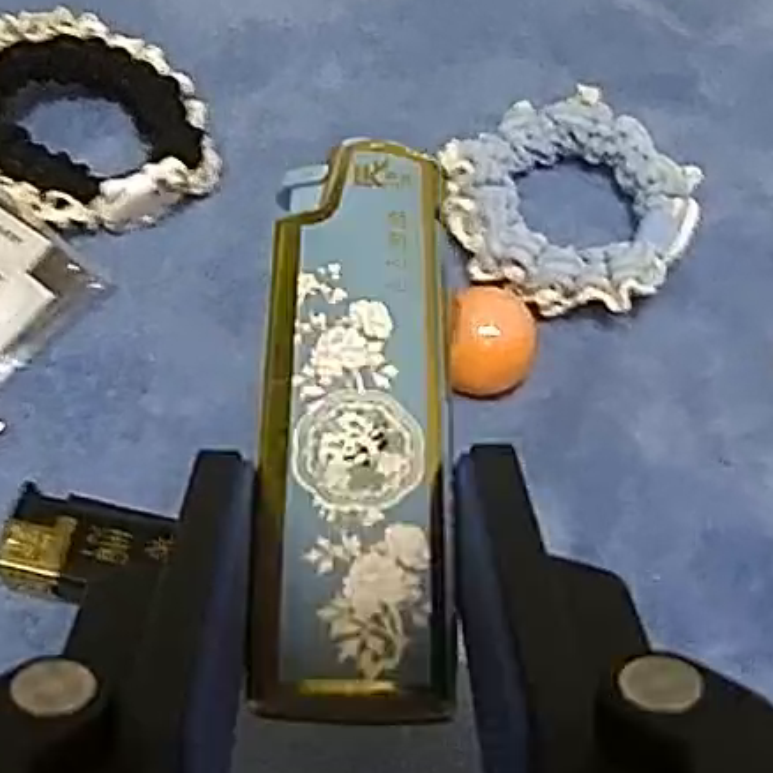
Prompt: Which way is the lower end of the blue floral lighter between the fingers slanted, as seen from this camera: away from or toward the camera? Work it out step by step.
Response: Ends: lower (347,724); upper (365,138)
Axis, upper to lower (right, down, forward): [-0.01, 0.90, -0.44]
Result: Toward the camera.

